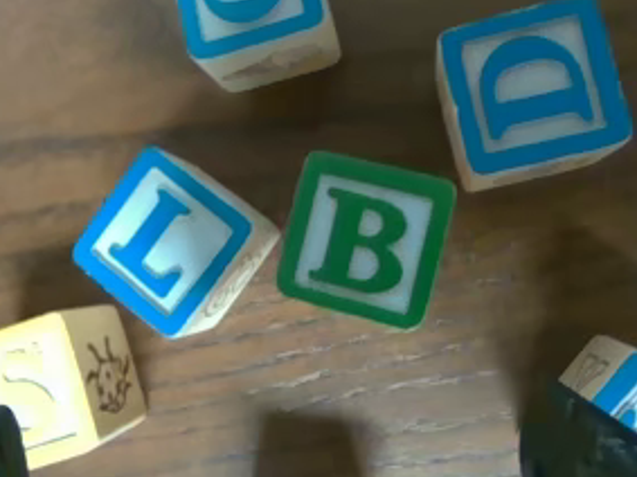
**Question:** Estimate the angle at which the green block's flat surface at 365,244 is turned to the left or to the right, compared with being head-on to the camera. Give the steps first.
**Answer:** Normal (right, down, forward): x=-0.15, y=-0.05, z=-0.99
Result: To the left by 5°

